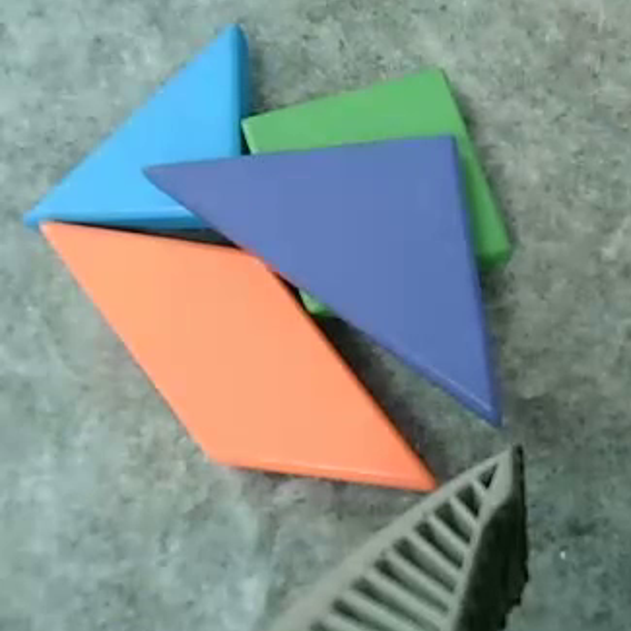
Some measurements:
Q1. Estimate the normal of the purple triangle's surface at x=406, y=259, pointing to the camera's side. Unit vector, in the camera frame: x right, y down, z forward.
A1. (-0.20, -0.26, -0.95)

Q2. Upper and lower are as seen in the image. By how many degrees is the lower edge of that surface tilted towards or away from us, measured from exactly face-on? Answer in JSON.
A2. {"direction": "towards", "degrees": 19}

